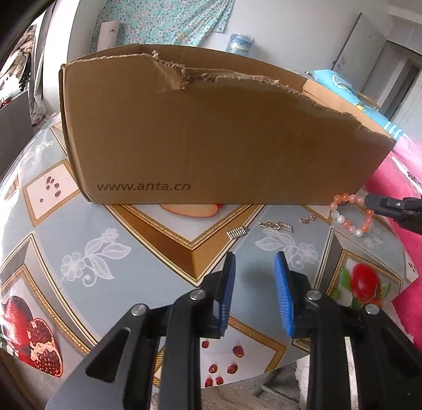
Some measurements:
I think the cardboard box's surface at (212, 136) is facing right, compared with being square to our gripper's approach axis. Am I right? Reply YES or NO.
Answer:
YES
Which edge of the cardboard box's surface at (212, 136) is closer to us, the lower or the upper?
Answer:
upper
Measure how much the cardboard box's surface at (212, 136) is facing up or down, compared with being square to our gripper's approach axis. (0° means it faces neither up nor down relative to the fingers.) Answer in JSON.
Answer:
{"direction": "down", "degrees": 40}
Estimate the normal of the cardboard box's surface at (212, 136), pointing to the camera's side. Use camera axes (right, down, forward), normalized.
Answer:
[0.14, 0.77, -0.62]
